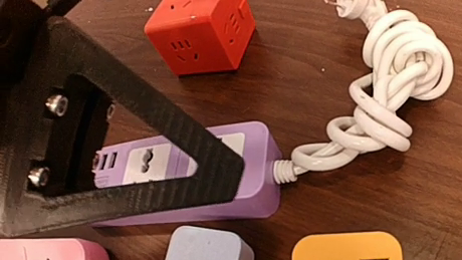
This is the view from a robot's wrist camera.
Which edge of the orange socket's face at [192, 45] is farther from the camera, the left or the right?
the left edge
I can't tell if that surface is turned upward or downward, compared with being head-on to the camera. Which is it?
down
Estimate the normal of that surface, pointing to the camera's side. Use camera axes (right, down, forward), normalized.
(-0.25, 0.83, -0.50)
